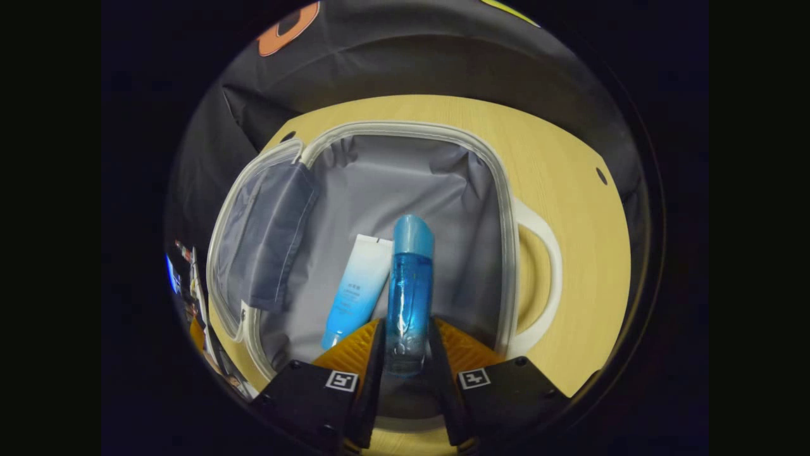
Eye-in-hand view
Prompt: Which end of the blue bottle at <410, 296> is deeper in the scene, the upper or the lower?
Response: Upper

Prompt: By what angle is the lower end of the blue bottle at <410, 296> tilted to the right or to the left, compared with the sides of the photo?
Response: 5 degrees left

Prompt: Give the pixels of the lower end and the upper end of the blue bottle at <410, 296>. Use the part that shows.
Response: <402, 376> and <417, 215>

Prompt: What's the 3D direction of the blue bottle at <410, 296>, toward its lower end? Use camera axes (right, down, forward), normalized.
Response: (-0.09, 0.86, -0.50)

